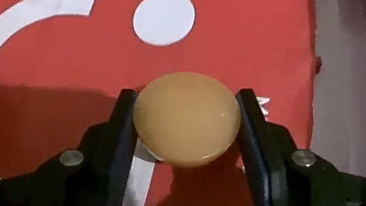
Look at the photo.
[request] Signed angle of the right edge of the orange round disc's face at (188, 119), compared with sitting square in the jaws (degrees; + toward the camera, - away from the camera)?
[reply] -2
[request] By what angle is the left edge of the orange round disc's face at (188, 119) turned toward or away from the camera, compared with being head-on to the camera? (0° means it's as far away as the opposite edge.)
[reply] Toward by 2 degrees
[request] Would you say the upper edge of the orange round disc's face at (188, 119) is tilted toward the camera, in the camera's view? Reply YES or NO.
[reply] NO
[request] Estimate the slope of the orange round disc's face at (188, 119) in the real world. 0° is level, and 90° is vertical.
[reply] 9 degrees
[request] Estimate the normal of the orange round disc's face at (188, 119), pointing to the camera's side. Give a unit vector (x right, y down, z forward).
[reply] x=0.02, y=-0.45, z=-0.89
